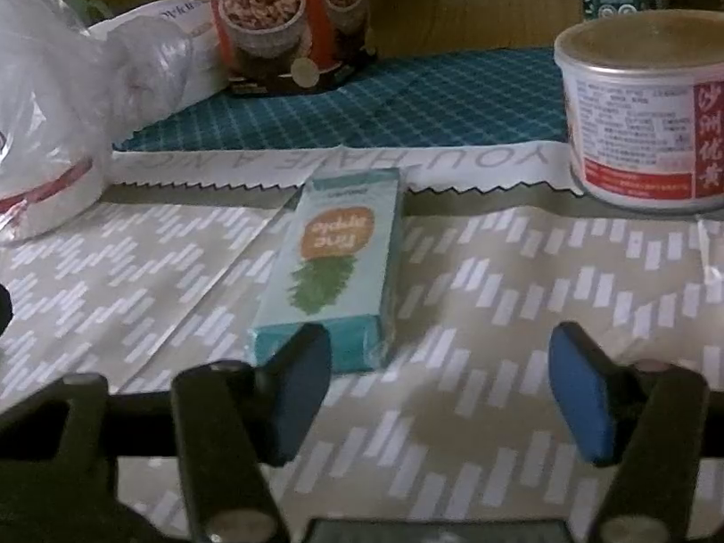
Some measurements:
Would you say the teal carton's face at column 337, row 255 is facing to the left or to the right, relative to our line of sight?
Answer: left
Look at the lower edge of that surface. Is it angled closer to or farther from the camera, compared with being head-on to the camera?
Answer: closer
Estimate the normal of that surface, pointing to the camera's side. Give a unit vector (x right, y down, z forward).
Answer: [-0.22, -0.80, -0.56]
